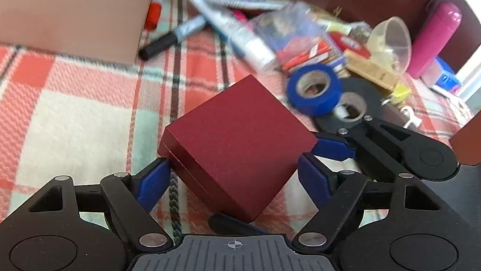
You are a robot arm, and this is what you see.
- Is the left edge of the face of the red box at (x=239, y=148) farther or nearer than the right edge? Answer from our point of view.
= nearer
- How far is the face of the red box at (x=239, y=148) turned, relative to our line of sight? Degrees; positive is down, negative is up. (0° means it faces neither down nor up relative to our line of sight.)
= -24
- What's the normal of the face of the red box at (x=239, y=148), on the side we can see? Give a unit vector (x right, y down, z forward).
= (0.36, -0.42, -0.83)
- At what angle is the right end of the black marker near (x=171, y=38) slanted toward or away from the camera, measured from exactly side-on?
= away by 43°
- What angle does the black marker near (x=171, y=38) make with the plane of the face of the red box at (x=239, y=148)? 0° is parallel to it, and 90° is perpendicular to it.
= 5°
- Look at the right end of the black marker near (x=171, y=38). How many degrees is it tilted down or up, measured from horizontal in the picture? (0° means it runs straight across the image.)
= up by 30°
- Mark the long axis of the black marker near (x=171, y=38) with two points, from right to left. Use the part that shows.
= (x=205, y=19) and (x=139, y=57)
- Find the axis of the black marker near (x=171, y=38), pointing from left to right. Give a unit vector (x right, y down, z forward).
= (0.47, -0.61, 0.63)
